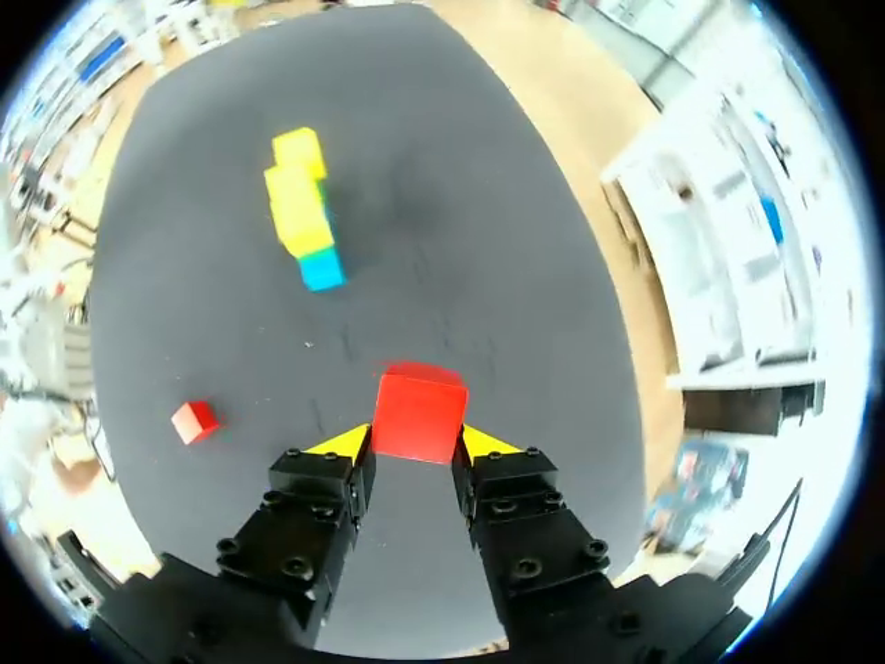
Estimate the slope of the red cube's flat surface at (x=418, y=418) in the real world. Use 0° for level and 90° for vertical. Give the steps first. Normal (right, down, forward): (0.07, -0.02, -1.00)
Up: (0.18, -0.11, -0.98)
Result: 8°.
